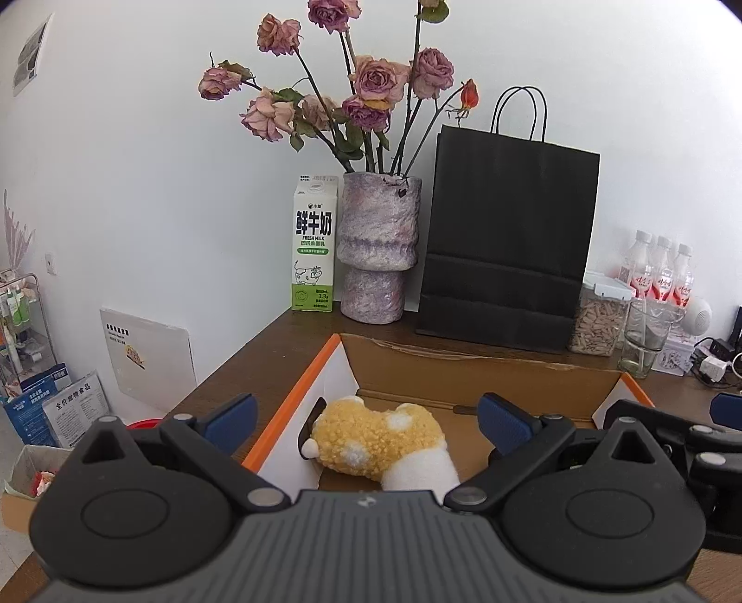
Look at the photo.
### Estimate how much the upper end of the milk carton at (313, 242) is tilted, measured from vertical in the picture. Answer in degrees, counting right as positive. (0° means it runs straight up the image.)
2

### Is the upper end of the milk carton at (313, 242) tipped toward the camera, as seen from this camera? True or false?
true

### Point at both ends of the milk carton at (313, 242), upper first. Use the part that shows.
(317, 174) and (311, 311)

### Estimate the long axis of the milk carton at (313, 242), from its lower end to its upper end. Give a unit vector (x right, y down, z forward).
x=0.07, y=-0.95, z=-0.30

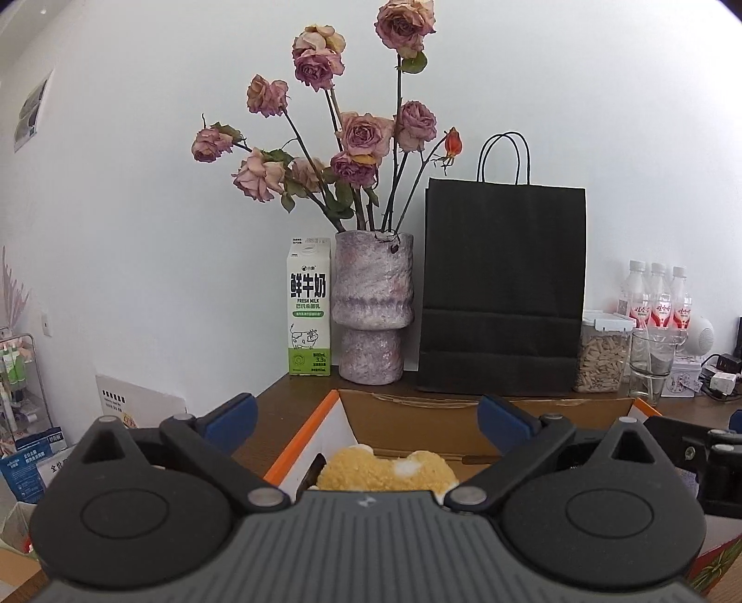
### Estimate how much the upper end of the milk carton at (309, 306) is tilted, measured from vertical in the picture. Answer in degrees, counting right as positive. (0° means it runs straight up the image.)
-1

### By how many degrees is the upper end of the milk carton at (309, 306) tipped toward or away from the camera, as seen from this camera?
toward the camera by 7°

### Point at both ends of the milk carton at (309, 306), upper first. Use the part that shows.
(309, 237) and (311, 375)

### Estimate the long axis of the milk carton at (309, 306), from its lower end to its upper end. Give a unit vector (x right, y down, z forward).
x=0.01, y=-0.99, z=-0.10

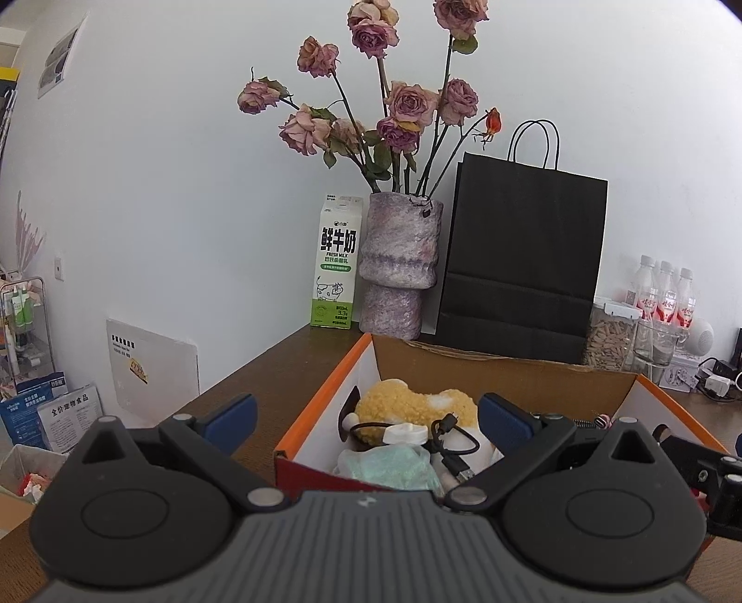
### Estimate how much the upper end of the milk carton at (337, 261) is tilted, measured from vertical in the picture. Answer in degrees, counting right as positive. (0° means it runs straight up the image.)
4

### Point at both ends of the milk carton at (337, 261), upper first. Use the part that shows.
(342, 195) and (332, 327)

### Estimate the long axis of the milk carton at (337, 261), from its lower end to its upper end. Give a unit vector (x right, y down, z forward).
x=0.09, y=-0.98, z=-0.17

